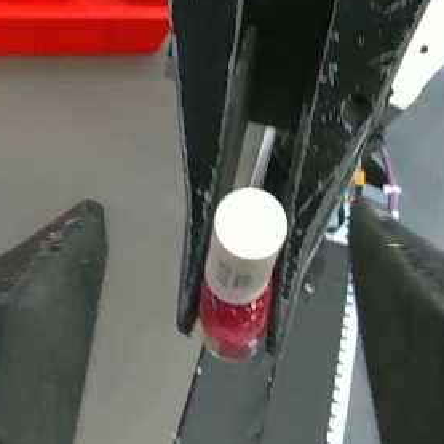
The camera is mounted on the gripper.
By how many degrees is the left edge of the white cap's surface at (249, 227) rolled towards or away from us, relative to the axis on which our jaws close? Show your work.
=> Normal (right, down, forward): [0.11, -0.33, -0.94]
Line between the fingertips: [1.00, 0.00, -0.02]
Result: 7 degrees towards
